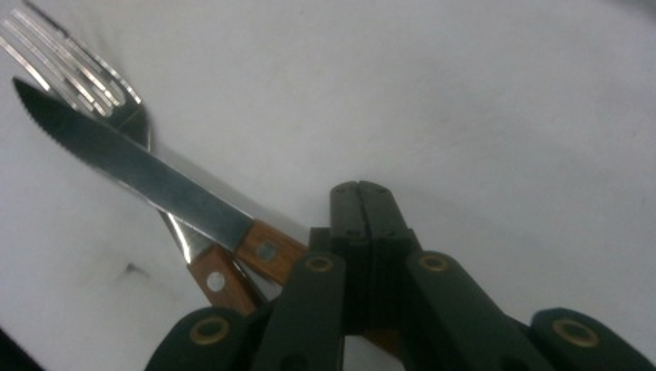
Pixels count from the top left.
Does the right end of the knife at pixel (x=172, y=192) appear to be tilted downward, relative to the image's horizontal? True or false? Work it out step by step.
Ends: right (x=293, y=269); left (x=6, y=87)
Result: True.
